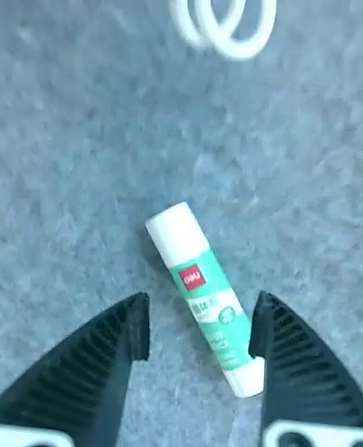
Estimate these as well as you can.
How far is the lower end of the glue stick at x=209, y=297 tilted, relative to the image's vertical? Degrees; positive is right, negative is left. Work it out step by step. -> Ends: lower x=257, y=393; upper x=165, y=209
Result: 27
